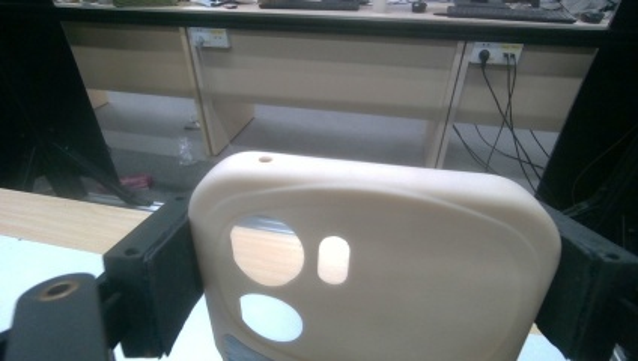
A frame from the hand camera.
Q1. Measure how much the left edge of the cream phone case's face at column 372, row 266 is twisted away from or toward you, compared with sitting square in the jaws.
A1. 11 deg away.

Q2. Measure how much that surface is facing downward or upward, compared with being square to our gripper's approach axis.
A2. 2 deg down.

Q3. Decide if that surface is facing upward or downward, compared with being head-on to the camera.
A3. Down.

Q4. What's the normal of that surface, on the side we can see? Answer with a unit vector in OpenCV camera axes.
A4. (-0.18, 0.33, -0.93)

